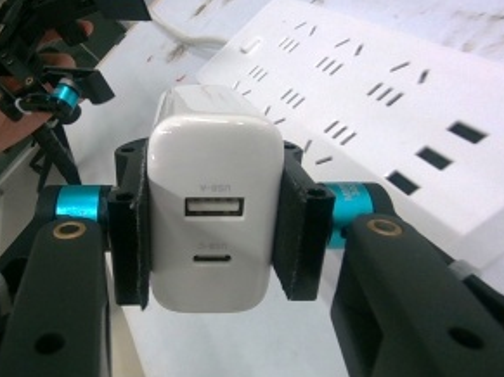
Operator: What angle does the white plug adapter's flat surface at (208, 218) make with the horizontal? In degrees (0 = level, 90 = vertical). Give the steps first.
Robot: Normal (right, down, forward): [0.13, 0.32, -0.94]
Up: [-0.46, -0.54, -0.70]
Result: 65°
